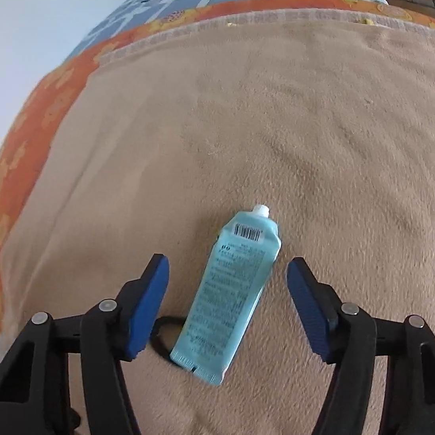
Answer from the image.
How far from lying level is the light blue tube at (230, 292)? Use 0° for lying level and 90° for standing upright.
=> 0 degrees
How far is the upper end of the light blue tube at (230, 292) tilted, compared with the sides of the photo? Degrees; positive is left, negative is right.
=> -21
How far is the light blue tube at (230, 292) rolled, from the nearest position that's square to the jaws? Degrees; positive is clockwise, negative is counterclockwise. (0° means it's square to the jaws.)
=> 24
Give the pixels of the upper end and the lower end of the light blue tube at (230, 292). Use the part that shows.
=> (262, 204) and (194, 377)
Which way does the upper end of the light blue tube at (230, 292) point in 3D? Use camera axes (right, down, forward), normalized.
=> x=0.36, y=-0.92, z=0.17
